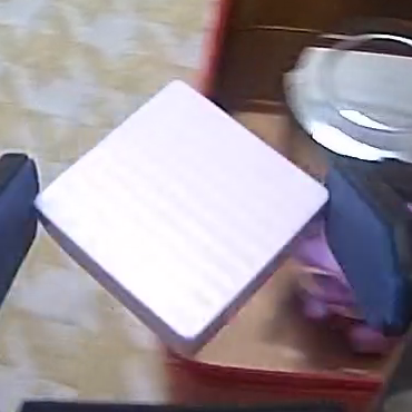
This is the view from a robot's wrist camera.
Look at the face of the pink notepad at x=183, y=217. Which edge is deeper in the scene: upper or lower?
upper
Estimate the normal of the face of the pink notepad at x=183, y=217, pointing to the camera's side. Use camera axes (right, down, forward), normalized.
(0.01, -0.44, -0.90)
